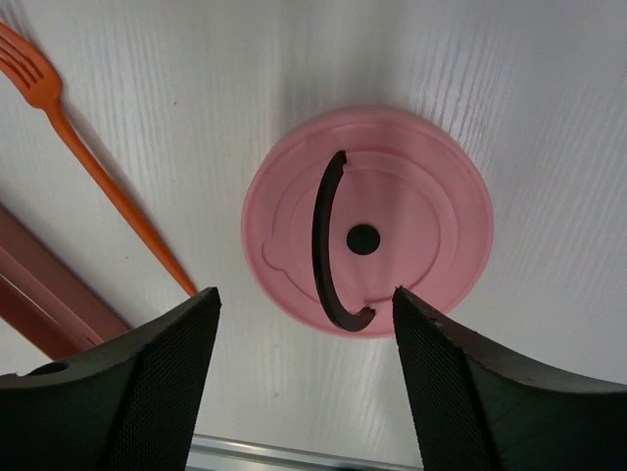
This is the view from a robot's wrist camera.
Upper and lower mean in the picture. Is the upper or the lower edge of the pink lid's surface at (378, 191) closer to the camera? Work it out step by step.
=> Normal (right, down, forward): x=-0.07, y=0.46, z=-0.89
Result: Upper
